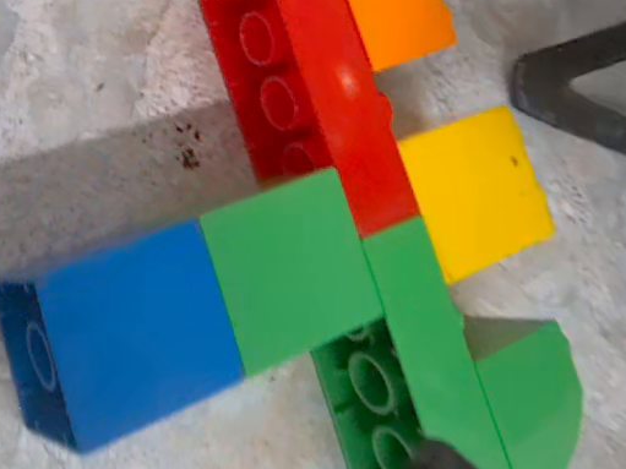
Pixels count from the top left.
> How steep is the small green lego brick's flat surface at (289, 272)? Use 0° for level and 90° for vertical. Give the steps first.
Normal (right, down, forward): (0.63, -0.04, -0.78)
Up: (0.60, -0.07, -0.79)
Result: 2°
